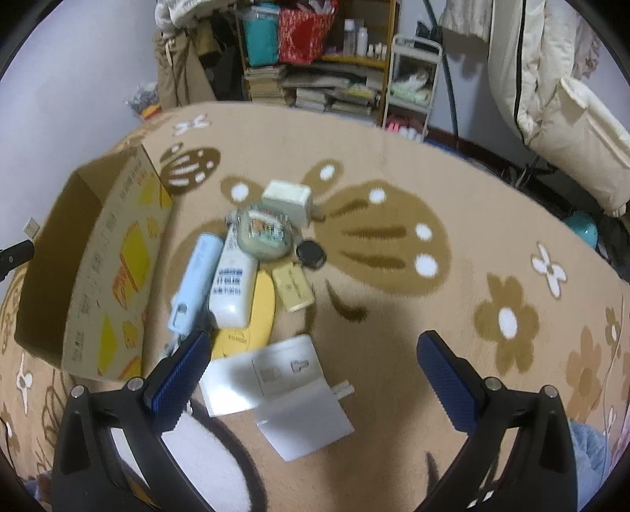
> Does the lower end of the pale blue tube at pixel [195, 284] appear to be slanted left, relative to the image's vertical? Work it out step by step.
Ends: lower [179, 334]; upper [214, 234]
Result: Yes.
